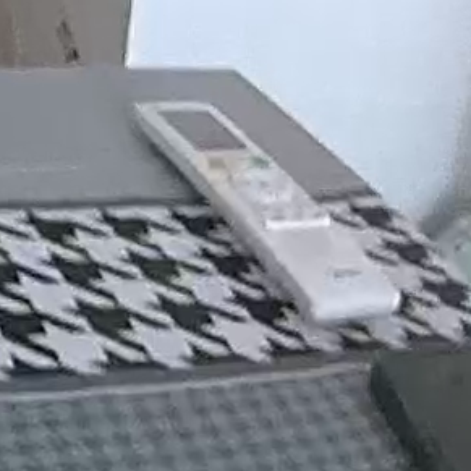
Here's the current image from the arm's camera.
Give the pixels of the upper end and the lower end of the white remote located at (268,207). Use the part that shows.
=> (150,90) and (378,330)
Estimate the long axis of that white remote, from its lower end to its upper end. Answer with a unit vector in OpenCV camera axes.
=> [-0.47, -0.51, 0.72]
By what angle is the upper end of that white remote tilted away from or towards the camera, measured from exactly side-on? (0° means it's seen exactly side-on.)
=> 47 degrees away from the camera
